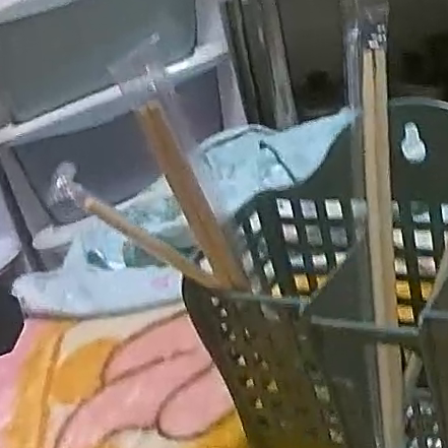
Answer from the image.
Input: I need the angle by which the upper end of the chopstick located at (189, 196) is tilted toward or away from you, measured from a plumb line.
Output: toward me by 3 degrees
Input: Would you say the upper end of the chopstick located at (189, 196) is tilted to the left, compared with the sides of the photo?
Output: yes
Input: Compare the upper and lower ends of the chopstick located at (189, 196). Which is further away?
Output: the lower end
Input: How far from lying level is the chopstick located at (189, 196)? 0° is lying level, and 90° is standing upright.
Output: 81 degrees
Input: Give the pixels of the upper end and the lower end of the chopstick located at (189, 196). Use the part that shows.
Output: (144, 102) and (239, 289)
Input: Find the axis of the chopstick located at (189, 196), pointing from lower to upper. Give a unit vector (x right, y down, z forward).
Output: [-0.42, -0.79, -0.43]
